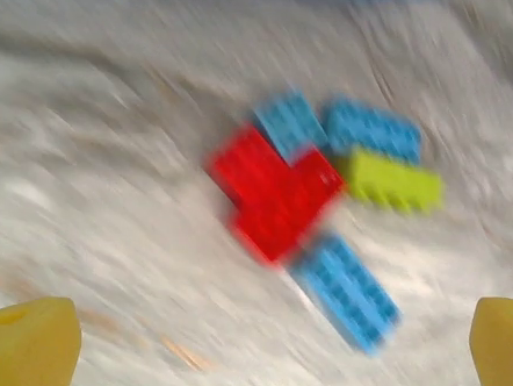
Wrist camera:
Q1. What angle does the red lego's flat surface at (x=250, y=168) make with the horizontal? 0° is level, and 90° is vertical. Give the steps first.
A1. Normal (right, down, forward): (0.33, -0.07, -0.94)
Up: (0.37, -0.09, -0.93)
Result: 3°

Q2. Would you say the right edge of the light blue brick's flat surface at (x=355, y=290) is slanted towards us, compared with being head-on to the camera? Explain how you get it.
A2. Normal (right, down, forward): (0.35, -0.08, -0.93)
Result: No

